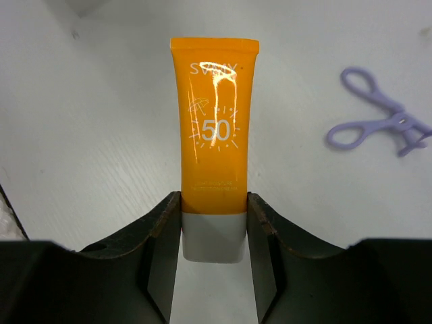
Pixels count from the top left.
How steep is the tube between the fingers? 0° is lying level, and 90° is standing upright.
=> 9°
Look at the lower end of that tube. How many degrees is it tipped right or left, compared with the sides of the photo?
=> 1° left
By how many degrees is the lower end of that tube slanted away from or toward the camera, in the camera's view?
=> 2° away
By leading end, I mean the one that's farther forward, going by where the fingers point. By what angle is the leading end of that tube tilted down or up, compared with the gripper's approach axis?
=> 44° up
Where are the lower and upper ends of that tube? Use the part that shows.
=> column 213, row 262 and column 215, row 38
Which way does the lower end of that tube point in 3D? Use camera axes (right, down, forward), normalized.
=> x=-0.01, y=1.00, z=0.06
